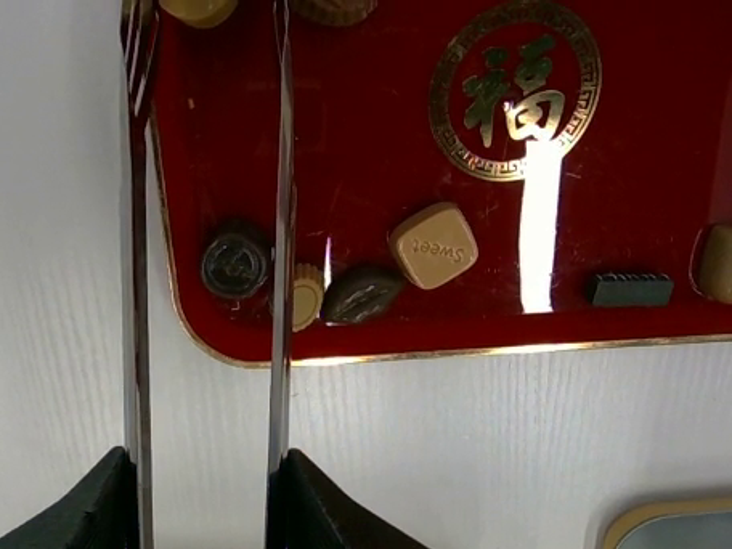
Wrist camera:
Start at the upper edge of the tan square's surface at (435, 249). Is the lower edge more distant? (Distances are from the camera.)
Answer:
Yes
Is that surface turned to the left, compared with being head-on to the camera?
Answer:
No
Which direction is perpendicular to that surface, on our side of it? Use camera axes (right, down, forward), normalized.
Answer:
(0.12, 0.23, -0.97)
